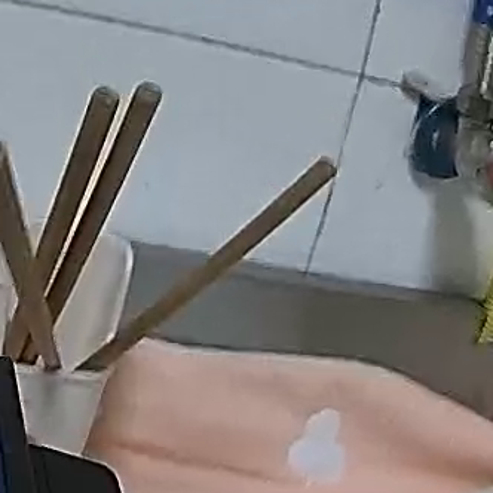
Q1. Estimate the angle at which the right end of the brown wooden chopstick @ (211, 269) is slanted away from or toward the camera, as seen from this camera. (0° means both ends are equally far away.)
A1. 34° toward

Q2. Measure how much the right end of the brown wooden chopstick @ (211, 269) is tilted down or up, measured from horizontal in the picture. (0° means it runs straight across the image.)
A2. 40° up

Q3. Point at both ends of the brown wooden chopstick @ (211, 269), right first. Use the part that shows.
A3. (334, 162) and (84, 371)

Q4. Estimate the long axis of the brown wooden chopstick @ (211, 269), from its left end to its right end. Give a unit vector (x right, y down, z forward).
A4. x=0.67, y=-0.55, z=-0.50

